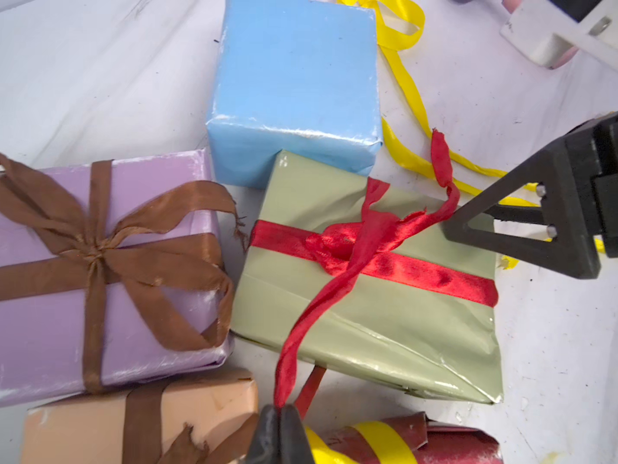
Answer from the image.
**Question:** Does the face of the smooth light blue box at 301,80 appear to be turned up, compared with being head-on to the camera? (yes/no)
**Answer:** yes

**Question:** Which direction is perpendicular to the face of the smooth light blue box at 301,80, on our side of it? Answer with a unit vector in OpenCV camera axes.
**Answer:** [0.15, -0.36, -0.92]

